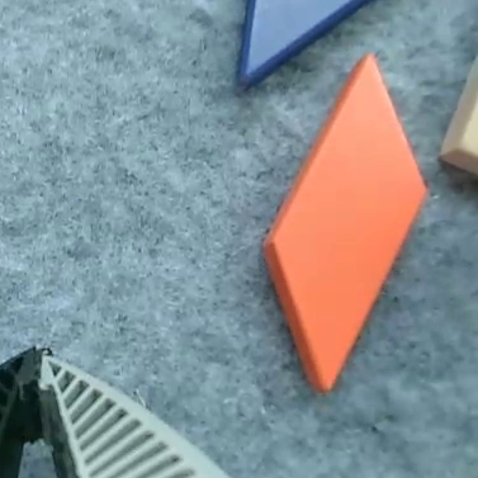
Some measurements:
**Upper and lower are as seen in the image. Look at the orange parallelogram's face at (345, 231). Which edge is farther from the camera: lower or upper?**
the upper edge

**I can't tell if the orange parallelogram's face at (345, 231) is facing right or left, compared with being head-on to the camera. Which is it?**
right

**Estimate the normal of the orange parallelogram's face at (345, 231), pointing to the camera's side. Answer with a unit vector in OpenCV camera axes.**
(0.23, -0.16, -0.96)

